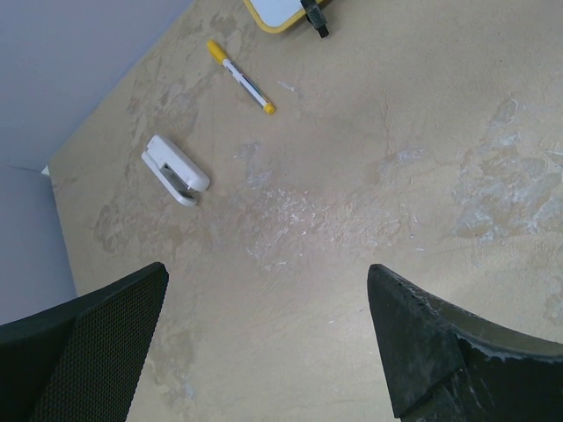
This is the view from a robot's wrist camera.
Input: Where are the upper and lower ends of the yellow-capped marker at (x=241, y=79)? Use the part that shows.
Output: (x=207, y=42) and (x=273, y=112)
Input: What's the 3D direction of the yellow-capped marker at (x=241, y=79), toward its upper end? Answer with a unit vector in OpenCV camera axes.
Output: [-0.56, -0.71, 0.43]
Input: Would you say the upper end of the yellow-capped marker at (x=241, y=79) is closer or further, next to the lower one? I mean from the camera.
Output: Further
